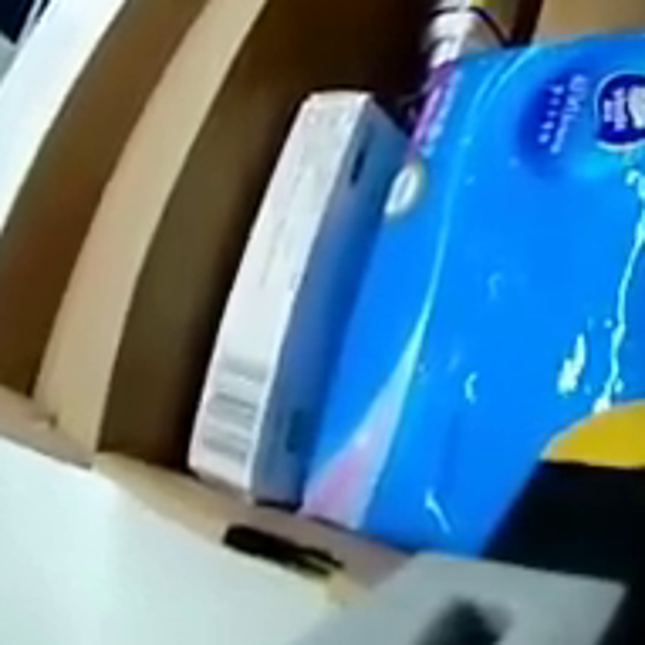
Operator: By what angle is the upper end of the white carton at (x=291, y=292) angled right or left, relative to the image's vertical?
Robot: Right by 18°
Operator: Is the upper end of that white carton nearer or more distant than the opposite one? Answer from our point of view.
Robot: More distant
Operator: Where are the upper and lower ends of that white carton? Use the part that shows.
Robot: (x=367, y=96) and (x=236, y=493)
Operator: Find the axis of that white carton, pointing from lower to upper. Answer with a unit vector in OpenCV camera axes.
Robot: [0.33, -0.92, 0.21]
